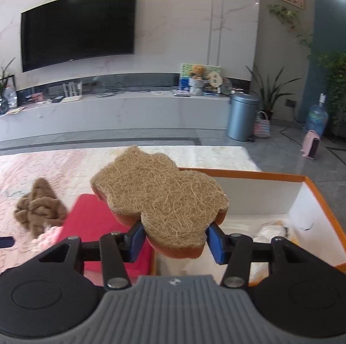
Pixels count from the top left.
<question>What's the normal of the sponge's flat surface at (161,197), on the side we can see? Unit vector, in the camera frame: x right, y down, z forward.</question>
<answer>[-0.05, -0.66, -0.75]</answer>
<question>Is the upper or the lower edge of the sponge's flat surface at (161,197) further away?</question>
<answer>the upper edge</answer>
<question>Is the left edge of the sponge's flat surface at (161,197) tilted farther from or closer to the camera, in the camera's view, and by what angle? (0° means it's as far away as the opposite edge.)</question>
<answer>farther from the camera by 7 degrees</answer>
